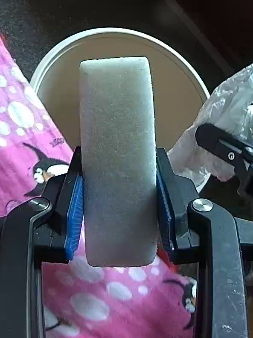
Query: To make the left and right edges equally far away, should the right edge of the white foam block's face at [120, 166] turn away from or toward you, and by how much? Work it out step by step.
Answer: Normal (right, down, forward): x=0.03, y=0.08, z=-1.00
Result: 0 deg
